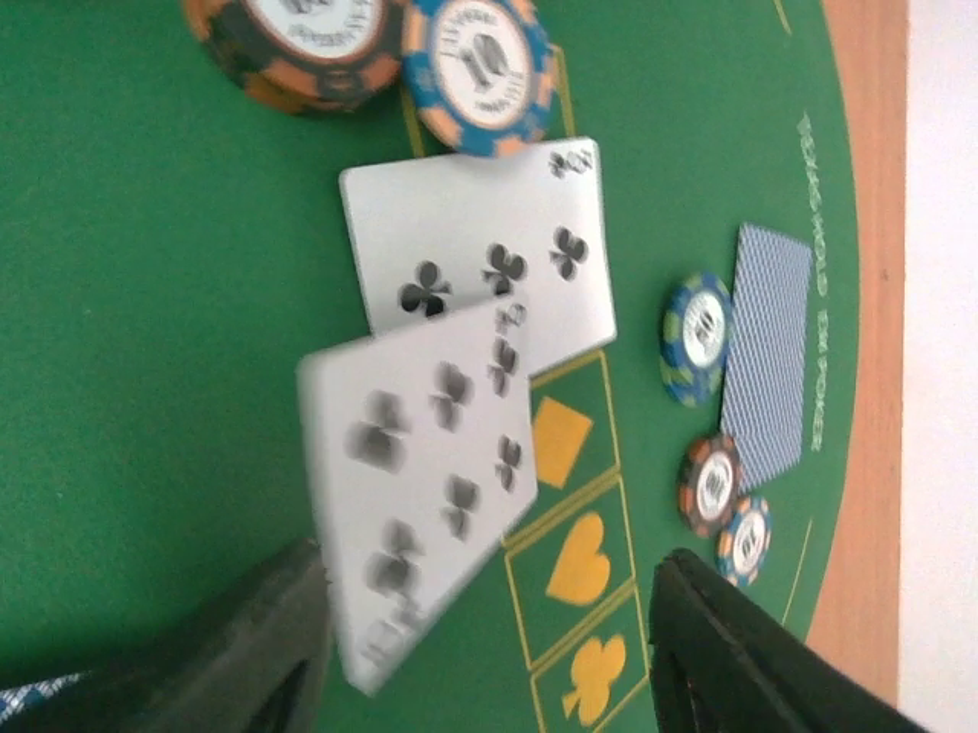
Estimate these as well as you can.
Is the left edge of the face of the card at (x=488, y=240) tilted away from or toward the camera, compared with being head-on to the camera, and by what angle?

toward the camera by 40°

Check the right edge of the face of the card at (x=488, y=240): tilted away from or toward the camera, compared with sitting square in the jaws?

away from the camera

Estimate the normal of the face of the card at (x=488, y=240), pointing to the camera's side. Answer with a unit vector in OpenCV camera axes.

x=0.64, y=0.12, z=-0.76

